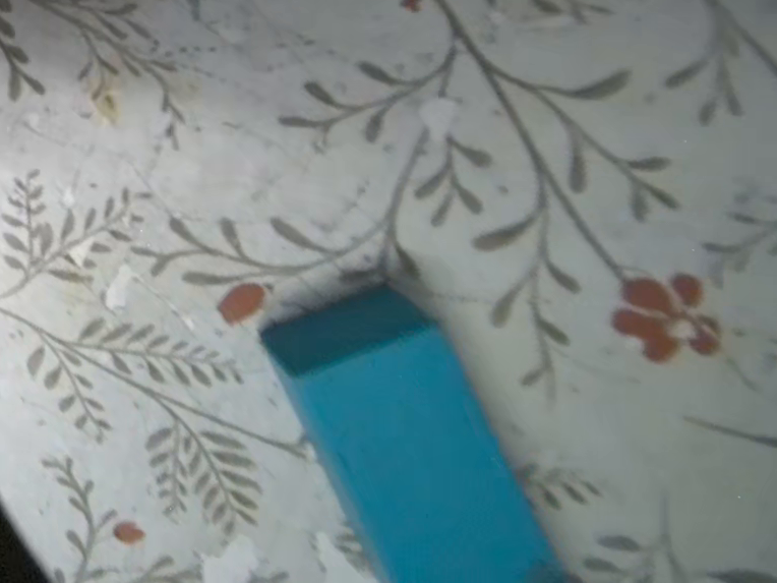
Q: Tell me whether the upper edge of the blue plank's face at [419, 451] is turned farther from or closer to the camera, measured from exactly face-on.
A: Closer
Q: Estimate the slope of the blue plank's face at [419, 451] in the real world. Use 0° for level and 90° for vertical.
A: 0 deg
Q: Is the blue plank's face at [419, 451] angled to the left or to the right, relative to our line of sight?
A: Right
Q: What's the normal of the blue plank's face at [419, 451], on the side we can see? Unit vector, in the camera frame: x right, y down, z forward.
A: (0.48, 0.42, -0.77)
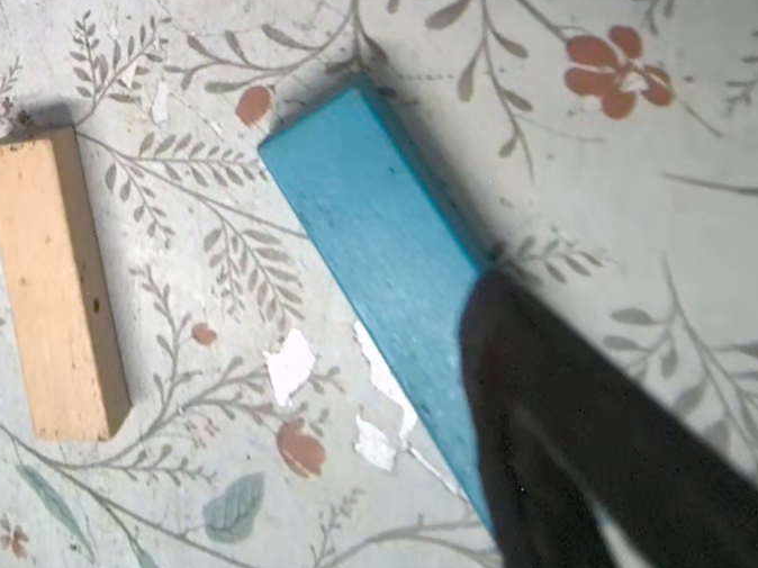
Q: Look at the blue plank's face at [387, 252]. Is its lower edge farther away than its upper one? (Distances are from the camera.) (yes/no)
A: Yes
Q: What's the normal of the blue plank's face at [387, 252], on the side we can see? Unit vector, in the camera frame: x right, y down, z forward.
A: (-0.15, 0.39, -0.91)
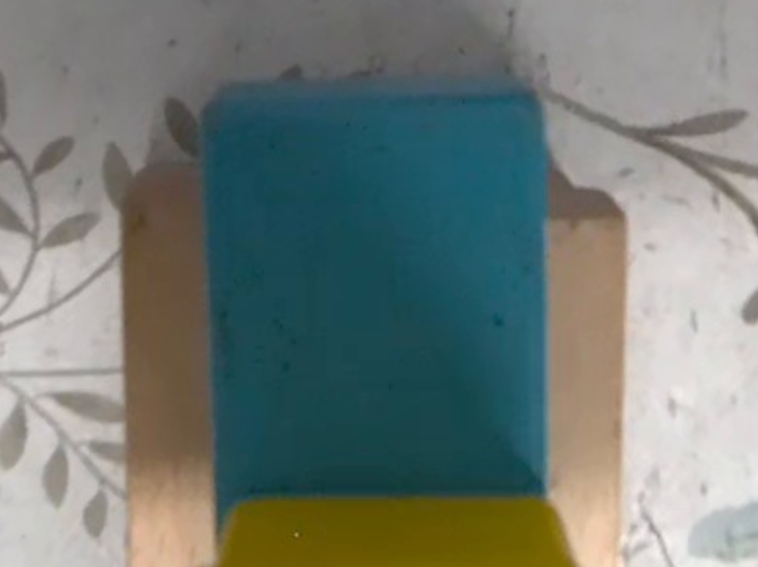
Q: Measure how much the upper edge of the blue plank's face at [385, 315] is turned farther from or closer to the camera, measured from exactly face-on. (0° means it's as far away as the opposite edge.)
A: Closer by 16 deg
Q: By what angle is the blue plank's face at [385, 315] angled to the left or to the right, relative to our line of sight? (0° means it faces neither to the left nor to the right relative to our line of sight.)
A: Right by 1 deg
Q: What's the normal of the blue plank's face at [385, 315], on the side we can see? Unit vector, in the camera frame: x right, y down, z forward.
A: (0.01, 0.25, -0.97)
